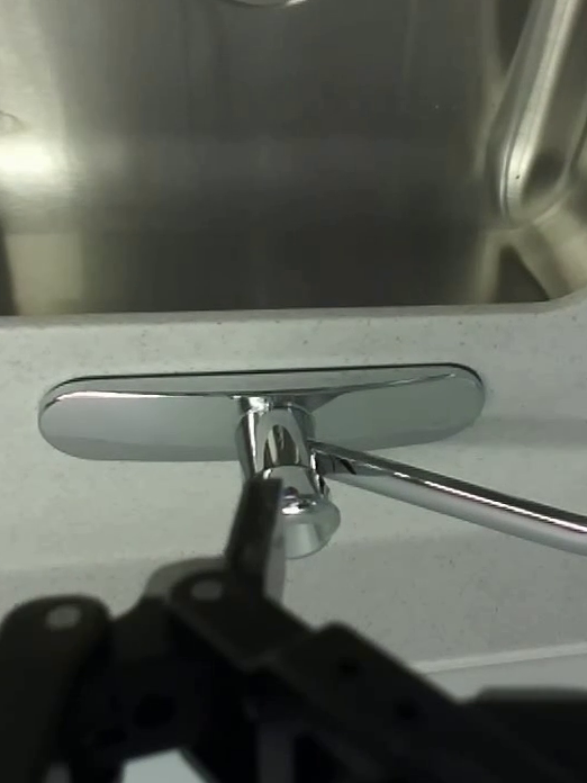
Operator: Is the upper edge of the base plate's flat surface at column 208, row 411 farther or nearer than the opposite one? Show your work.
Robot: Normal (right, down, forward): [0.15, 0.66, -0.74]
Result: nearer
